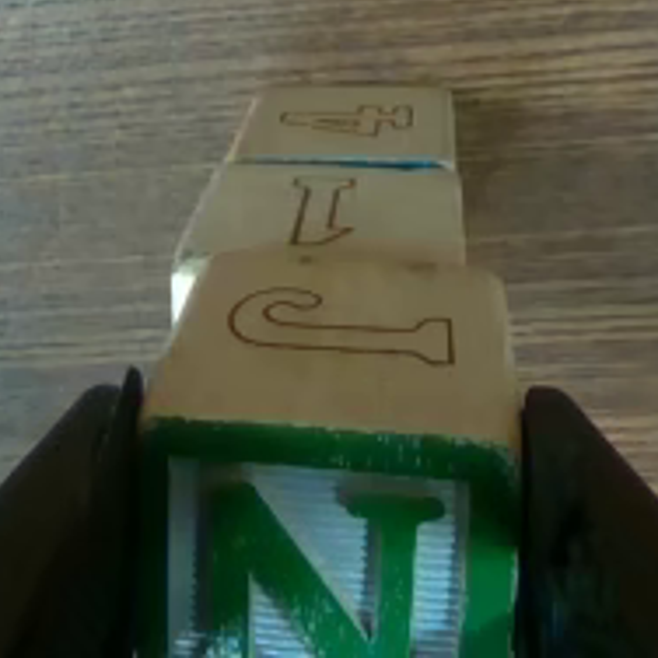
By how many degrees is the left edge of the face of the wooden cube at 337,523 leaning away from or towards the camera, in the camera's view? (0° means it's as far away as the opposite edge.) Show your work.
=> Normal (right, down, forward): (-0.05, 0.28, -0.96)
Result: Away by 3 deg.
